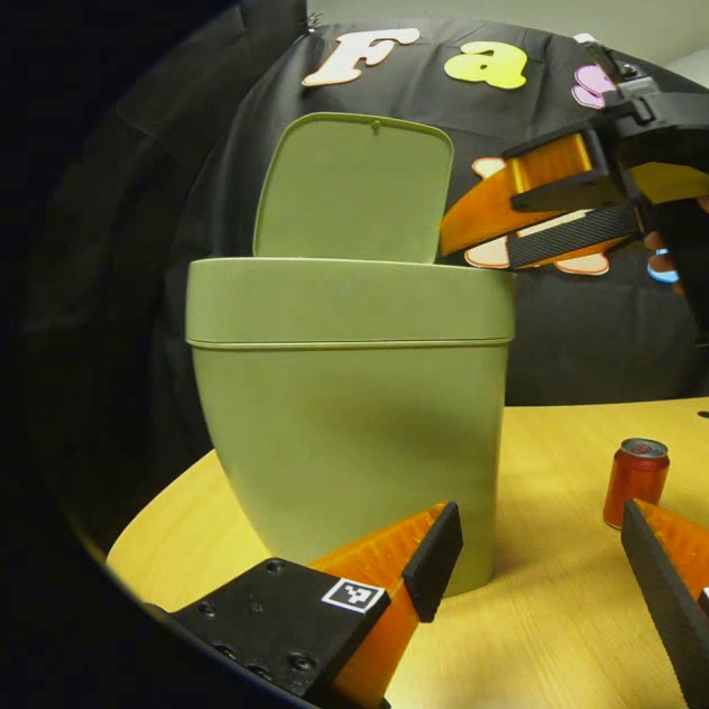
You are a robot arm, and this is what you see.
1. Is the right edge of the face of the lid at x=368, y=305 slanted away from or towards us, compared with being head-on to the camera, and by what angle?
away by 6 deg
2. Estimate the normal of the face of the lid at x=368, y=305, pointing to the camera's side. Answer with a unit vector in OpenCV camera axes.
x=0.08, y=0.26, z=-0.96
